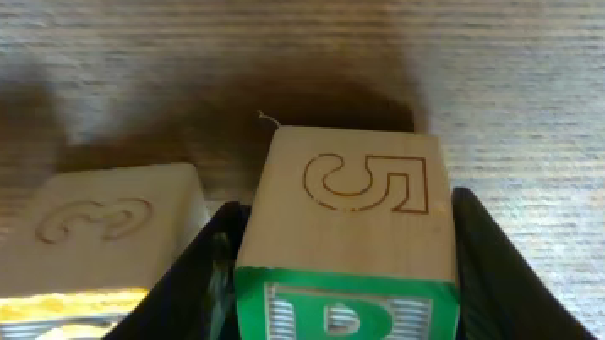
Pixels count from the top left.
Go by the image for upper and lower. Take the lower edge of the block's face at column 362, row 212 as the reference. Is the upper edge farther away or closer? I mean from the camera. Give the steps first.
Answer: Normal (right, down, forward): (-0.03, -0.71, -0.70)
Result: farther away
